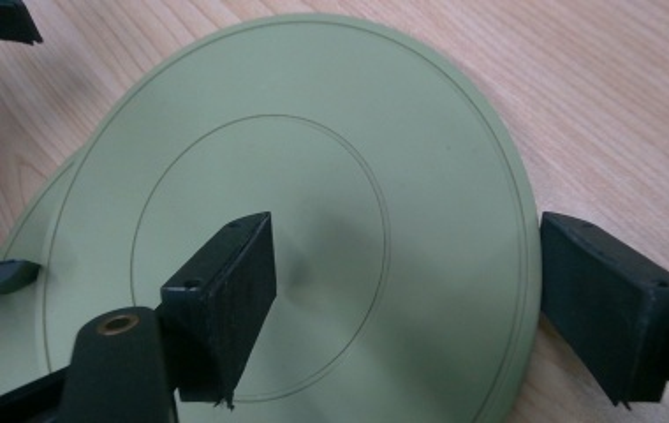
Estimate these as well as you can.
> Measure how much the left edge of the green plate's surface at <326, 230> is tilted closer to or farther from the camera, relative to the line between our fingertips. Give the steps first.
Normal (right, down, forward): x=-0.29, y=-0.20, z=-0.94
Line between the fingertips: x=1.00, y=0.01, z=-0.09
Result: 11 degrees farther.
